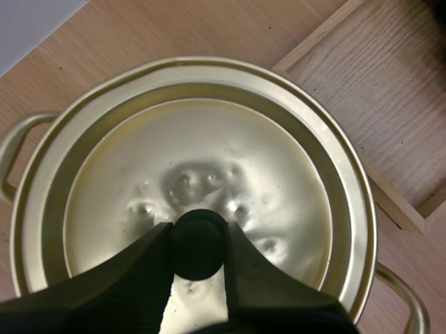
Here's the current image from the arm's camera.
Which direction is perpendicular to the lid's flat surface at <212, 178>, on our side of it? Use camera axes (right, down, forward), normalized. [0.03, -0.01, -1.00]
